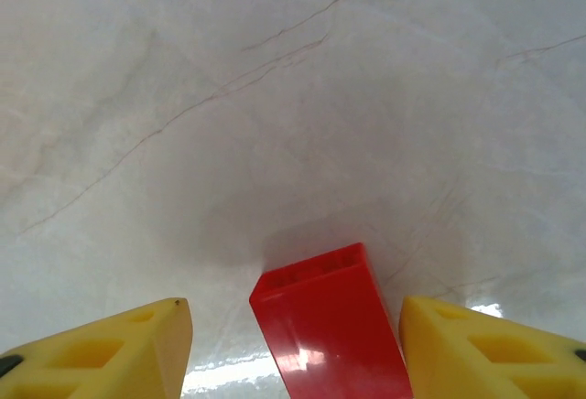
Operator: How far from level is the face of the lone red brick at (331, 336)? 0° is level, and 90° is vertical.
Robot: 1 degree
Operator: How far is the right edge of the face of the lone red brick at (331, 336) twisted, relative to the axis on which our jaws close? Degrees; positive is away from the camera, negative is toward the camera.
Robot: -7
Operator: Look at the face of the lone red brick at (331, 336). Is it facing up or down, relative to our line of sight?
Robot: Down
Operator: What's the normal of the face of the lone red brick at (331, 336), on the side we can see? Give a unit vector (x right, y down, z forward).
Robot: x=-0.12, y=0.23, z=-0.97
